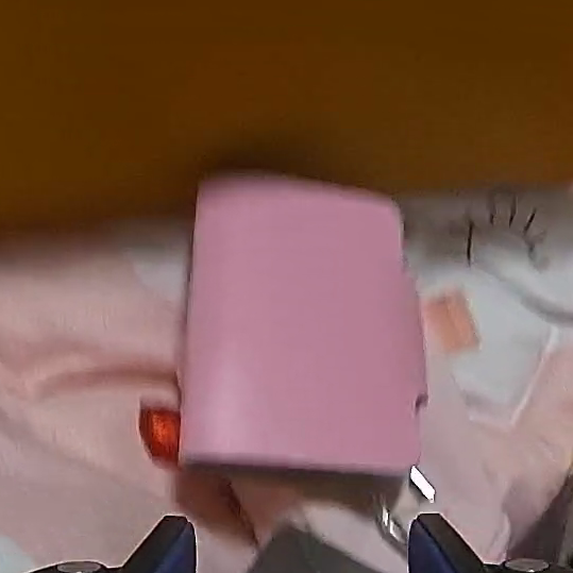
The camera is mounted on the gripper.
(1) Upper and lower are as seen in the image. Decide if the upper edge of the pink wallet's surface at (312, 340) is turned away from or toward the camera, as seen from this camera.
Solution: Away.
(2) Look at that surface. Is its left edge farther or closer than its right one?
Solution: Closer.
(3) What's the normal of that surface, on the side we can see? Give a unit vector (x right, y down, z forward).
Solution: (0.22, -0.53, -0.82)
